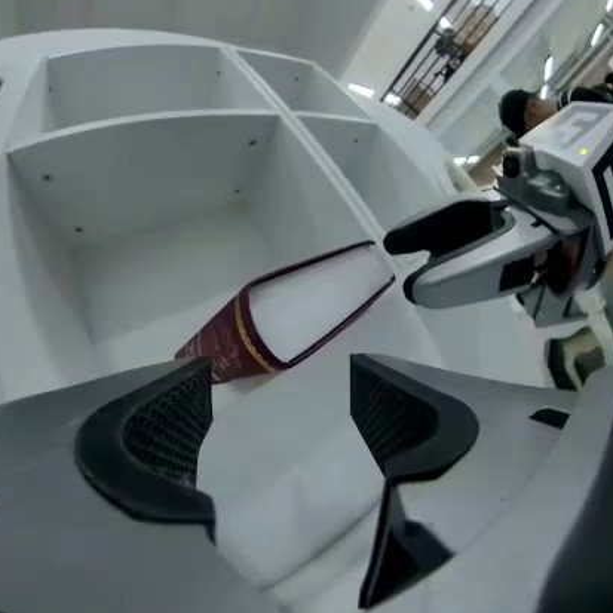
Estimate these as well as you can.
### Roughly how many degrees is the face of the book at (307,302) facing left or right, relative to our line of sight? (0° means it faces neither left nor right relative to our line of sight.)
42 degrees right

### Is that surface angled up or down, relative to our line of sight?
up

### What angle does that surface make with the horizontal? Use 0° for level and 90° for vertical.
85 degrees

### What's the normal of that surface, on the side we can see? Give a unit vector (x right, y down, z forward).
x=0.64, y=-0.27, z=-0.72

